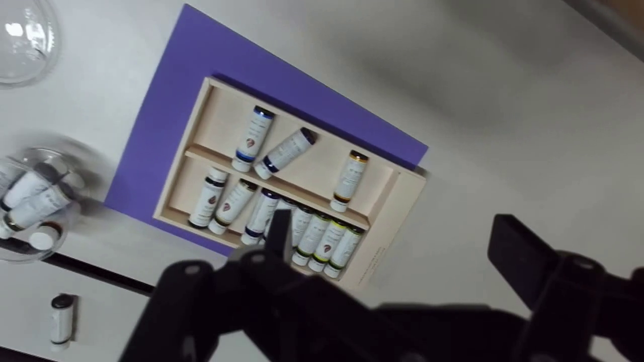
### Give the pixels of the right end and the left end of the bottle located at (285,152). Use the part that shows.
(313,131) and (257,173)

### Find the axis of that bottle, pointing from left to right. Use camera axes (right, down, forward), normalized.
(0.80, -0.58, -0.14)

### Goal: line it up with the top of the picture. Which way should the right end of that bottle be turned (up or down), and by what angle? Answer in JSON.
{"turn": "down", "degrees": 37}

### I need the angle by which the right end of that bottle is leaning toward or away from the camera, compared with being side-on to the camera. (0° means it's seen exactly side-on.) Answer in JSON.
{"direction": "toward", "degrees": 10}

